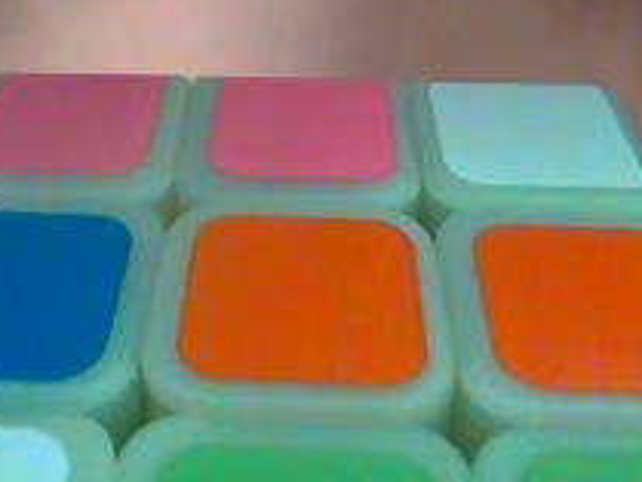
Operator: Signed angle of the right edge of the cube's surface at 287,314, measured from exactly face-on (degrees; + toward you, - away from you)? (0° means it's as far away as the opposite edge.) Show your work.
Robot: Normal (right, down, forward): x=0.03, y=-0.72, z=-0.70
Result: -1
